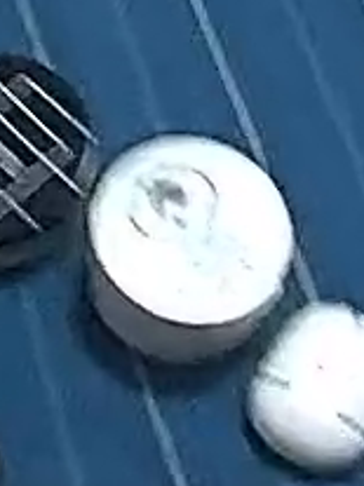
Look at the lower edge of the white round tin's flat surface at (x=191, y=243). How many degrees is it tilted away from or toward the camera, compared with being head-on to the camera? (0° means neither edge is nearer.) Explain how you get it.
Normal (right, down, forward): x=0.08, y=-0.41, z=-0.91
Result: Toward by 25 degrees
